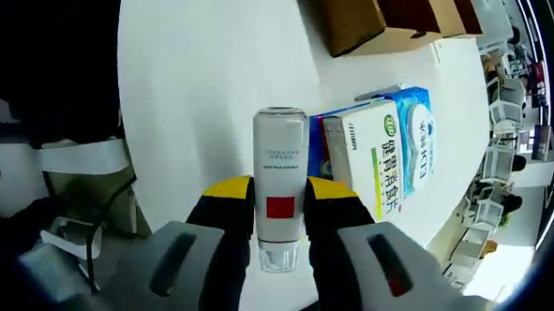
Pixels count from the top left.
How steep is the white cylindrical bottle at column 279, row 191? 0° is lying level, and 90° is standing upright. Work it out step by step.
Ends: upper column 280, row 108; lower column 277, row 272
Axis, lower to upper (right, down, forward): x=0.01, y=-0.95, z=-0.30
Up: x=0.30, y=0.16, z=-0.94
Result: 7°.
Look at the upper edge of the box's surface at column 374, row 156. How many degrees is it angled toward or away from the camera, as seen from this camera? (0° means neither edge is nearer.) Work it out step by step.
Normal (right, down, forward): x=0.28, y=0.15, z=-0.95
Result: 10° toward the camera.
